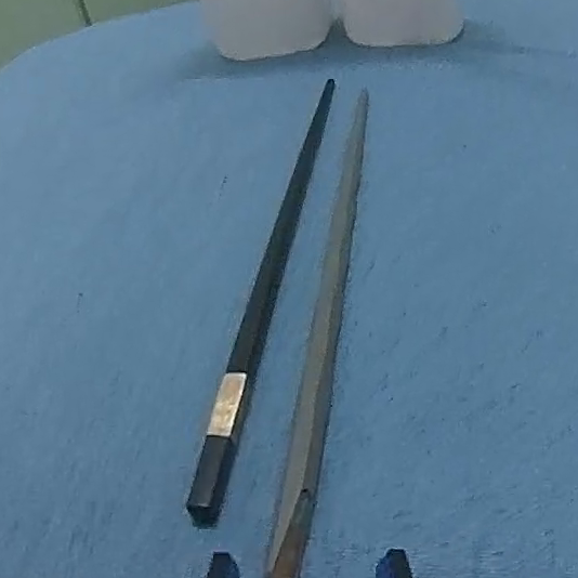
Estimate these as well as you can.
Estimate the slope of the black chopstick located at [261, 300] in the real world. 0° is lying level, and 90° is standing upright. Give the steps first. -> Ends: upper [332, 80]; lower [196, 523]
Axis, lower to upper (right, down, forward): x=0.17, y=-0.64, z=0.75
Up: x=-0.20, y=-0.76, z=-0.62
Result: 1°
